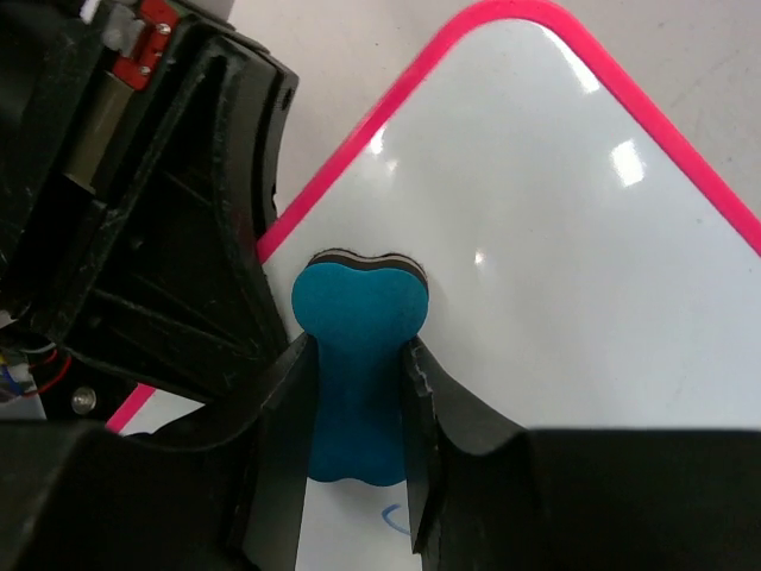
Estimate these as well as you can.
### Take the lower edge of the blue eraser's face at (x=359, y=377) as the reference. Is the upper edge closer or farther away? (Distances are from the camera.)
Closer

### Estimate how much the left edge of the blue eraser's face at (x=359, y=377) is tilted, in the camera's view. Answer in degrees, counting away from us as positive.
7

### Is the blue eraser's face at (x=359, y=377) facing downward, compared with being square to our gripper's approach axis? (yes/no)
No

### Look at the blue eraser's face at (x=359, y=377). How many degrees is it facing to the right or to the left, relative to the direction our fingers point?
4 degrees to the left

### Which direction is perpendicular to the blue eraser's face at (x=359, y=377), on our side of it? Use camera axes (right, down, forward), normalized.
x=-0.06, y=0.25, z=-0.97

